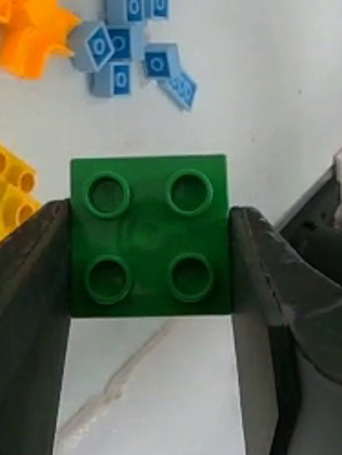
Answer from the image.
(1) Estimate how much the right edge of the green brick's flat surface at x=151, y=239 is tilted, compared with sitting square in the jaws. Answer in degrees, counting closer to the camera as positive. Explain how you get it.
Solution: Normal (right, down, forward): x=0.00, y=-0.05, z=-1.00
Line between the fingertips: x=1.00, y=-0.01, z=-0.03
Result: -2
